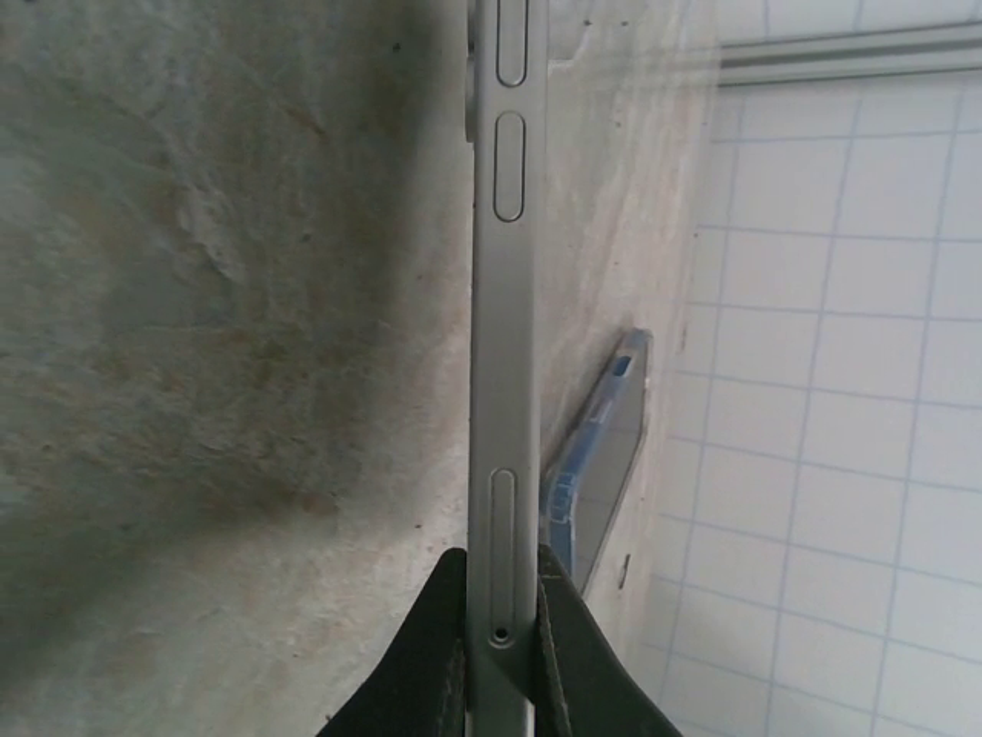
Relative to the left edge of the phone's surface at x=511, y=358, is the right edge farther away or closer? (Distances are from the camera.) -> Farther away
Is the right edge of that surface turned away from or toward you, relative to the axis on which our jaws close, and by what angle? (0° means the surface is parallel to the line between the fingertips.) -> Away by 8 degrees
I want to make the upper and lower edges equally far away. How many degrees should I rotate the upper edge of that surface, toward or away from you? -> Turn it toward me by 1 degree
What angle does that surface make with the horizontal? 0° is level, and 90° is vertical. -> 58 degrees
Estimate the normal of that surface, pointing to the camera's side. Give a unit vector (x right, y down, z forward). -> (0.13, -0.01, -0.99)
